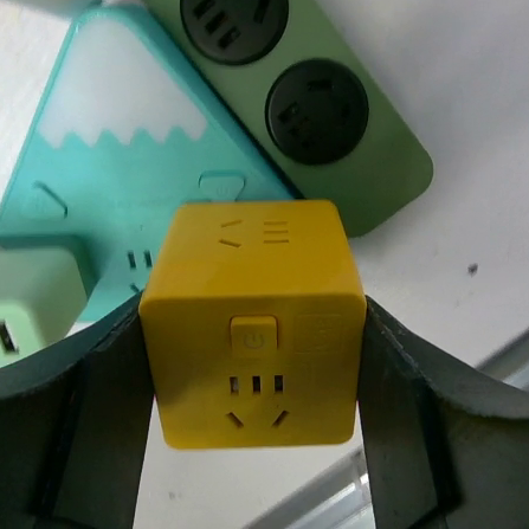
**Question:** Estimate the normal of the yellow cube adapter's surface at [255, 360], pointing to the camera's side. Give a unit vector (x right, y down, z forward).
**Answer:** x=-0.01, y=0.47, z=-0.88

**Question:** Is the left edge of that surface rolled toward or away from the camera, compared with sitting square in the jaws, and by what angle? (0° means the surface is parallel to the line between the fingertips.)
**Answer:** 2° toward the camera.

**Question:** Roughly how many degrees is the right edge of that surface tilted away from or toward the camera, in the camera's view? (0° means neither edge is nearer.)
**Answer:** 2° toward the camera.

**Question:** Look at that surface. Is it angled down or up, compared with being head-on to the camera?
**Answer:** Down.

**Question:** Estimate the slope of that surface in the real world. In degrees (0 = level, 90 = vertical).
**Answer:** 8°.

